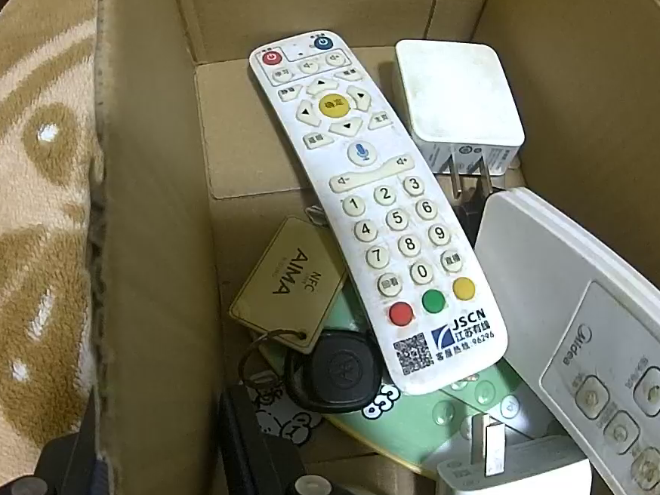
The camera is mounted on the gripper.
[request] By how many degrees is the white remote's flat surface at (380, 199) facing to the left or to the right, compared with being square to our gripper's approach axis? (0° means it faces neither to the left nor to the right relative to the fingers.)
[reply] 21° to the left
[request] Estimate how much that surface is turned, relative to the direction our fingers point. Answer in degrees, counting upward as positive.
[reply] 35
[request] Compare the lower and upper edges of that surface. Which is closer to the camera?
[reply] the lower edge
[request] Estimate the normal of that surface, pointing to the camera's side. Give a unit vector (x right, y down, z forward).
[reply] x=0.03, y=-0.39, z=-0.92
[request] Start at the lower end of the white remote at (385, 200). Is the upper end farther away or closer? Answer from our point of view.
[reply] farther away
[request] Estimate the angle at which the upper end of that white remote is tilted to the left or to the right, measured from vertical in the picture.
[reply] 25° to the left
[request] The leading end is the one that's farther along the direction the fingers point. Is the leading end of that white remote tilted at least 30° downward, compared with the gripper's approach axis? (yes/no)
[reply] no
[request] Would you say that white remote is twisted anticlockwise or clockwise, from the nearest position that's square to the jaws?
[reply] anticlockwise
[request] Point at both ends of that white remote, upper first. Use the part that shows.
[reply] (290, 28) and (455, 382)
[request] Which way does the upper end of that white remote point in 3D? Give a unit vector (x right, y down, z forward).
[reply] x=-0.33, y=-0.87, z=0.36
